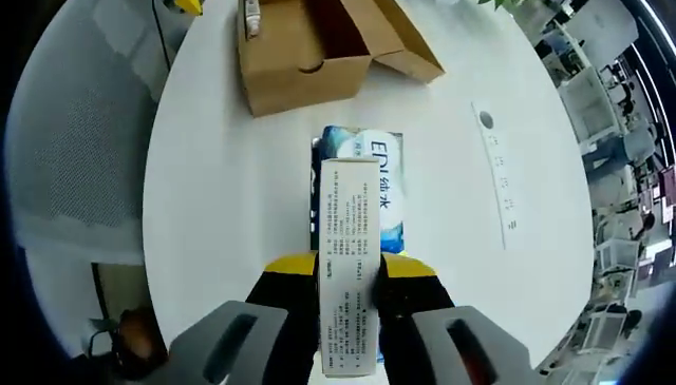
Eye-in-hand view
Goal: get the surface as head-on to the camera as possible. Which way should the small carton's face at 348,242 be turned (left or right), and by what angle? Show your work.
Normal (right, down, forward): [0.00, -0.15, -0.99]
Result: turn it 2° left
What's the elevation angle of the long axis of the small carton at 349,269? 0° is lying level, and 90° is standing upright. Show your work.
Ends: lower 350,376; upper 347,157
Axis, upper to lower (right, down, forward): [0.00, 0.99, -0.14]
Up: [0.16, -0.17, -0.97]
Result: 1°
